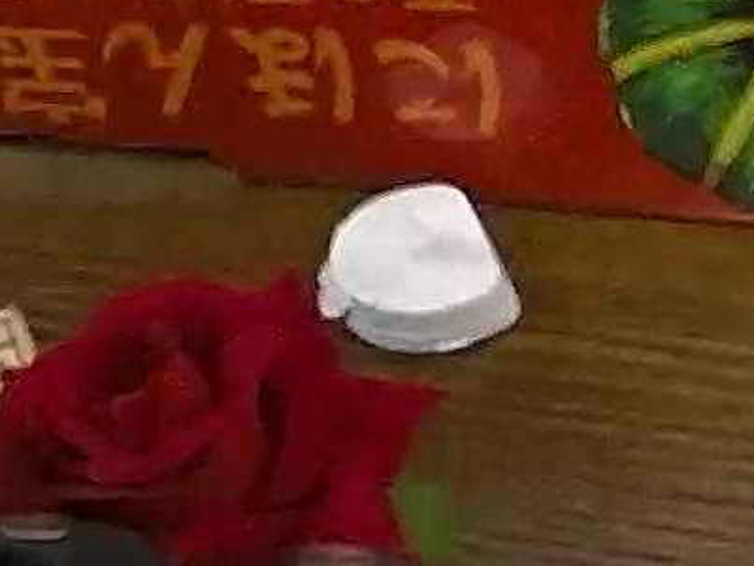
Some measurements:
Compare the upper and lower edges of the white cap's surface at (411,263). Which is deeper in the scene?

Upper

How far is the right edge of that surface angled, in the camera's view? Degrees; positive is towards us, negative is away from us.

3

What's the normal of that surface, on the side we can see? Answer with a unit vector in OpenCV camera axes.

x=-0.06, y=-0.65, z=-0.76

